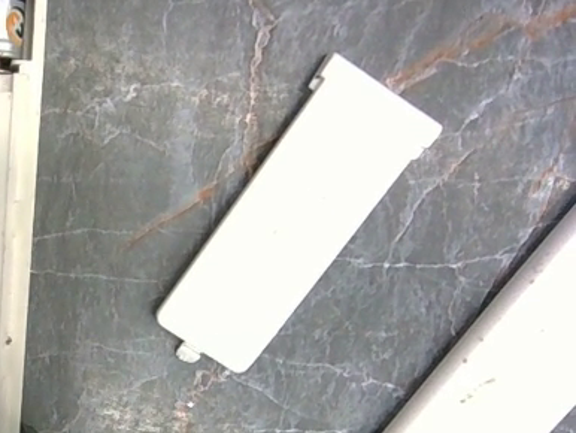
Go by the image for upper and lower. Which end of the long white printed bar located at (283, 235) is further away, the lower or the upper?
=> Upper.
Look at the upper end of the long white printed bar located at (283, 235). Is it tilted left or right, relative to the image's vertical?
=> Right.
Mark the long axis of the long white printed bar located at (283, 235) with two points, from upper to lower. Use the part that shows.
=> (396, 81) and (189, 363)
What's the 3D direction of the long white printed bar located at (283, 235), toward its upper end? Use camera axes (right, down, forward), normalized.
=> (0.53, -0.83, 0.17)
